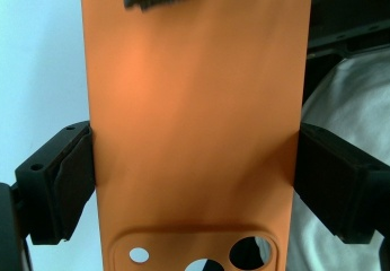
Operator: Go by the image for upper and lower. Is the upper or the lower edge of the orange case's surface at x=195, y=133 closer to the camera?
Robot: The upper edge
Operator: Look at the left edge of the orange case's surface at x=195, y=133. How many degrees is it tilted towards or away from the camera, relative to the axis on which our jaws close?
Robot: 1° towards the camera
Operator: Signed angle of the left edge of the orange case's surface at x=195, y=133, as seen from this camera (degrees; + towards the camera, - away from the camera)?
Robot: 5
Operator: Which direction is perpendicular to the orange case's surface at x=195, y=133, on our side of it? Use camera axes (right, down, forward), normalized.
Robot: (0.08, 0.21, -0.97)
